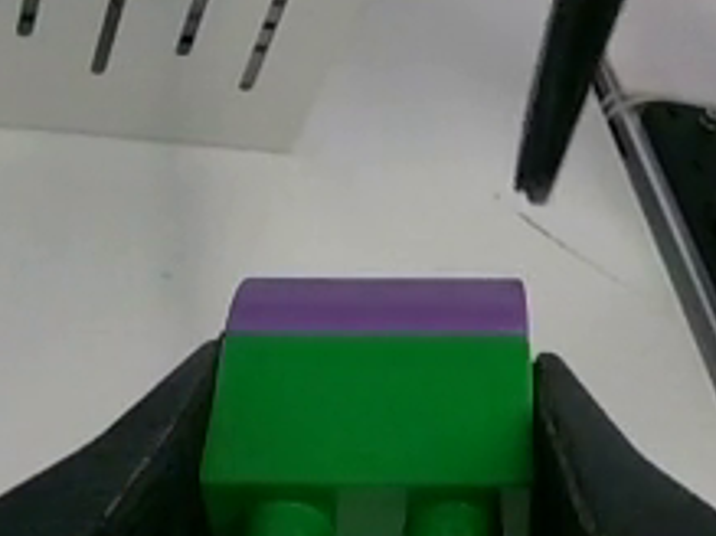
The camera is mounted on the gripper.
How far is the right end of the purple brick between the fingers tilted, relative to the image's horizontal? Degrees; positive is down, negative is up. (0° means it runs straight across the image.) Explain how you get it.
Ends: right 524,306; left 227,304
Result: 0
